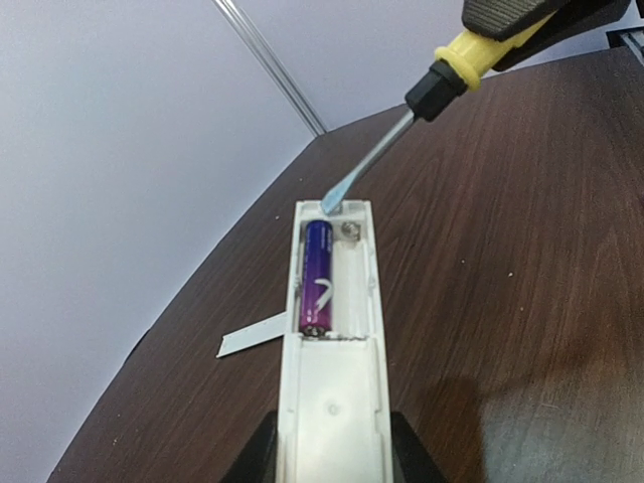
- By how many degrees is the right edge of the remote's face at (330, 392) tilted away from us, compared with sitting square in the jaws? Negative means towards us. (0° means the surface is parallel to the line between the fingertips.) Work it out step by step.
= Normal (right, down, forward): x=-0.04, y=-0.67, z=-0.74
Line between the fingertips: x=1.00, y=0.00, z=-0.04
Result: -1
